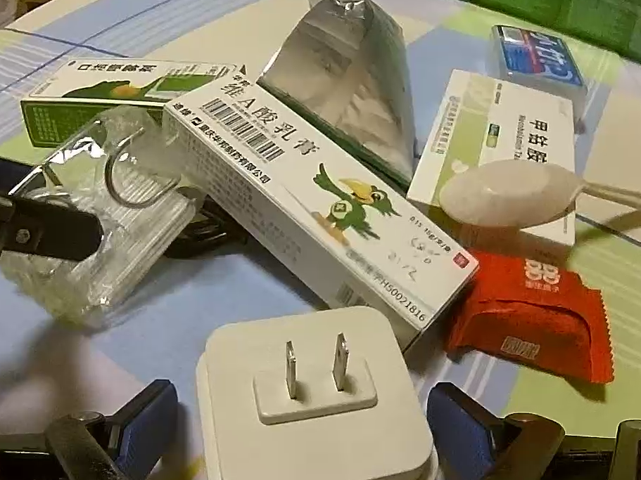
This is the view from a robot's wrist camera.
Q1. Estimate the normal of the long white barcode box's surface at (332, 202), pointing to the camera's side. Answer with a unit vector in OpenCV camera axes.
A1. x=0.21, y=-0.57, z=-0.79

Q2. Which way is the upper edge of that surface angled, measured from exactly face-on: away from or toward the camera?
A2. Away from the camera.

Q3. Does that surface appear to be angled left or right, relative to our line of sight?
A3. Right.

